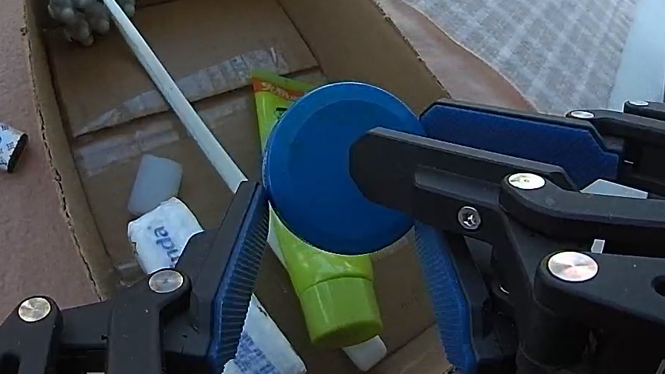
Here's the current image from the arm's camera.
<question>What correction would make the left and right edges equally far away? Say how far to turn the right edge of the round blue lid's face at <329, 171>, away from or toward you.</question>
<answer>Turn it toward me by 7 deg.</answer>
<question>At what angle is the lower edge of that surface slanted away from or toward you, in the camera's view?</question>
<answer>Toward me by 4 deg.</answer>
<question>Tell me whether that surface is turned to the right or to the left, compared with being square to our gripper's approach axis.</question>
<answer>To the right.</answer>
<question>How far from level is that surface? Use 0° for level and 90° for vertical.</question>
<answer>25 deg.</answer>
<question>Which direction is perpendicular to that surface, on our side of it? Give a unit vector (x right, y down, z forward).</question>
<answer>(0.14, -0.03, -0.99)</answer>
